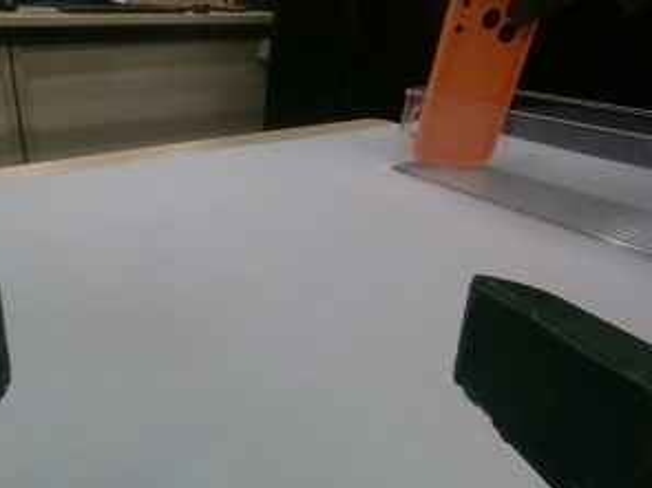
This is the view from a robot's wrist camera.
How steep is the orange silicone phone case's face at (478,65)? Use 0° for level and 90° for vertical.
80°
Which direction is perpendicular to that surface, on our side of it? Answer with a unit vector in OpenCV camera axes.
(-0.09, 0.29, -0.95)
